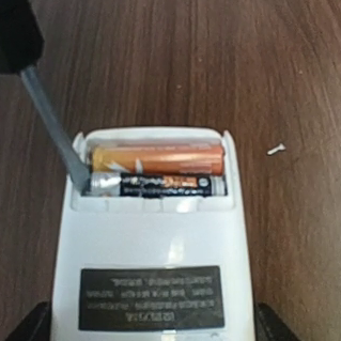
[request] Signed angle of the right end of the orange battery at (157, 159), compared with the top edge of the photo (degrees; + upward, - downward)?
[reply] 0
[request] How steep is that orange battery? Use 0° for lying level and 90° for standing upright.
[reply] 19 degrees.
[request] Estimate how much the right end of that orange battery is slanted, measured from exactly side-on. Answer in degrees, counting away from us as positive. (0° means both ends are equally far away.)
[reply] -3
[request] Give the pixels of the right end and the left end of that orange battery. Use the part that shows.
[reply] (222, 158) and (91, 158)
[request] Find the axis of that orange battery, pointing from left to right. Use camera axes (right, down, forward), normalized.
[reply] (1.00, 0.00, -0.01)
